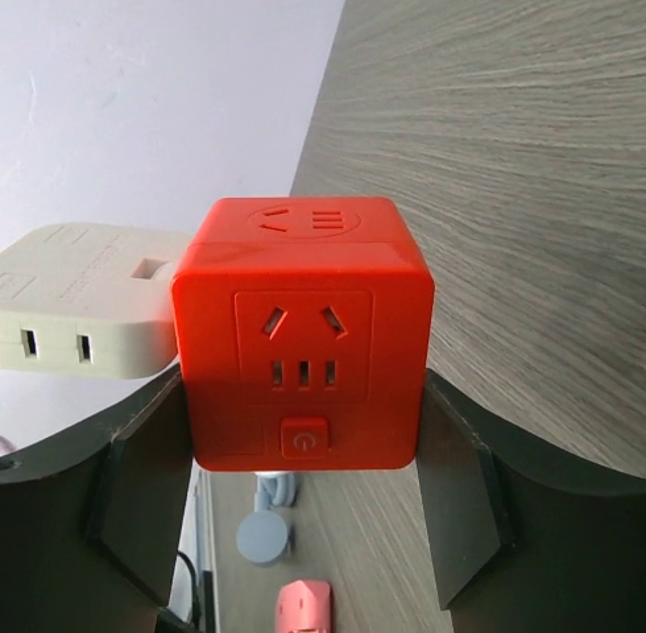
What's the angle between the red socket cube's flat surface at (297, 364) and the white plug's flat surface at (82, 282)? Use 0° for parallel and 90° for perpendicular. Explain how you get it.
Normal (right, down, forward): x=0.03, y=0.45, z=-0.89
Other normal: x=0.11, y=-0.88, z=-0.46
Result: 89 degrees
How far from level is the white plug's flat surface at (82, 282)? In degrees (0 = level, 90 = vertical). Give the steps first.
Normal (right, down, forward): x=0.11, y=-0.88, z=-0.46
Up: x=-0.93, y=-0.20, z=-0.32
Result: 77 degrees
